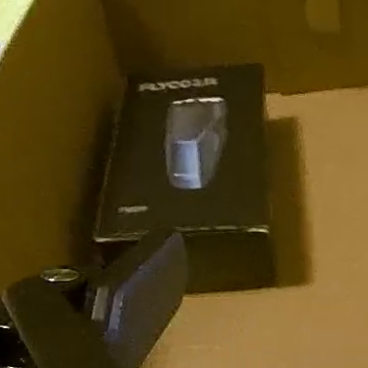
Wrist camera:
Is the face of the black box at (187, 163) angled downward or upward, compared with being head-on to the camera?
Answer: Up.
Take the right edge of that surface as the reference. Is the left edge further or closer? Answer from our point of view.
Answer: Further.
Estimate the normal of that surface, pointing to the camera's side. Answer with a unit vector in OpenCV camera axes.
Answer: (-0.16, -0.70, -0.69)
